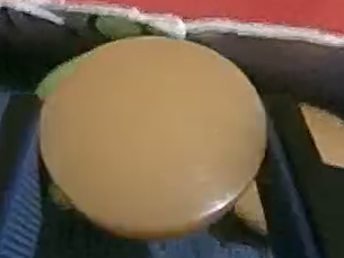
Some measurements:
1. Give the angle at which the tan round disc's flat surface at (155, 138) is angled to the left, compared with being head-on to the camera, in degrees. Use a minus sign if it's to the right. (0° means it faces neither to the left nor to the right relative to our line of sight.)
6
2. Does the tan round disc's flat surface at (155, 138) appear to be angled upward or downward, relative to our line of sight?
Upward.
